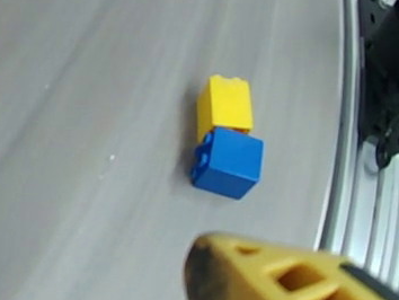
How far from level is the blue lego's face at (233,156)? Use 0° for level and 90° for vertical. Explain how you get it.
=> Normal (right, down, forward): (0.33, -0.41, -0.85)
Up: (0.34, -0.45, -0.82)
Result: 3 degrees
